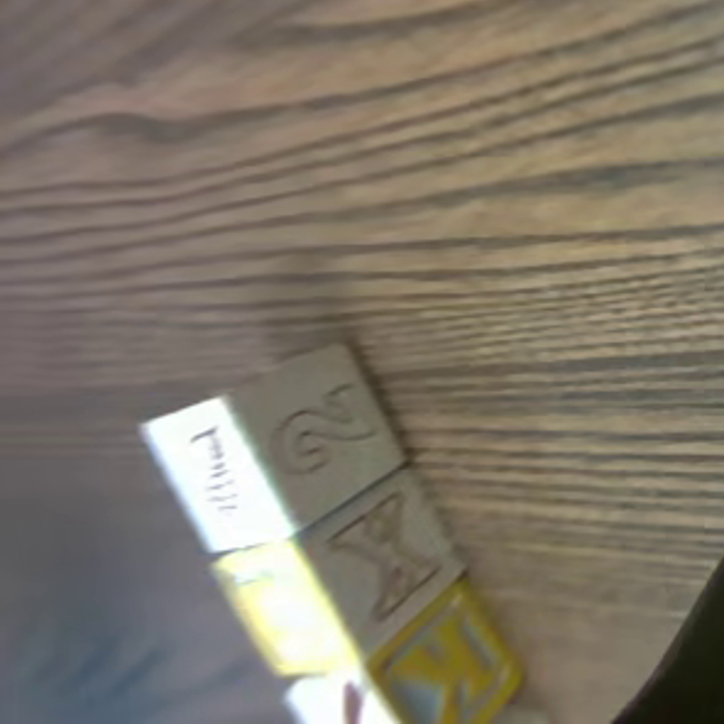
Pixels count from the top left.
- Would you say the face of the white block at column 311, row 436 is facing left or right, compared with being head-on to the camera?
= right
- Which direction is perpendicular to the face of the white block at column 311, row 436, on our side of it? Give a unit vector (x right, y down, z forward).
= (0.55, -0.18, -0.82)
